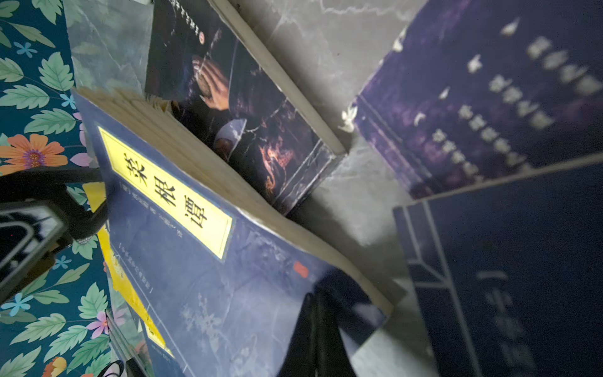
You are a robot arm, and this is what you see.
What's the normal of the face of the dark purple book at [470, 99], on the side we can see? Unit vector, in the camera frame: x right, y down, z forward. [-0.64, 0.21, -0.74]
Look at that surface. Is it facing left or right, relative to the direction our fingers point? left
